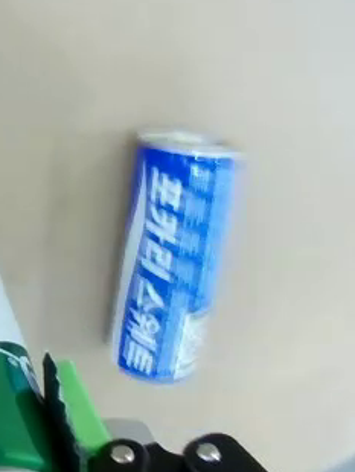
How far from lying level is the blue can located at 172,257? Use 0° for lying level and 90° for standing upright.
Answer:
0°
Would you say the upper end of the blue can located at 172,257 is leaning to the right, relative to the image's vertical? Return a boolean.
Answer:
True
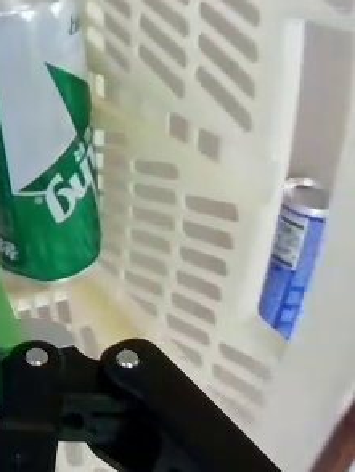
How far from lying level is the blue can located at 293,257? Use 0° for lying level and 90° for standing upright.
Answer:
0°
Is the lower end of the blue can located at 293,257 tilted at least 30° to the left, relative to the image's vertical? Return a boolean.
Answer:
False
